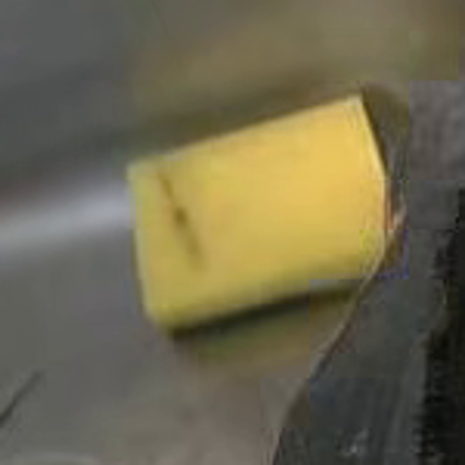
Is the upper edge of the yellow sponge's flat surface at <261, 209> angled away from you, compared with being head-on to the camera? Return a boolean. True
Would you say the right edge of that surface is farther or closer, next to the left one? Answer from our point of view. Closer
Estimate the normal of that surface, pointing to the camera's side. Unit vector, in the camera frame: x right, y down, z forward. x=-0.28, y=-0.44, z=-0.85
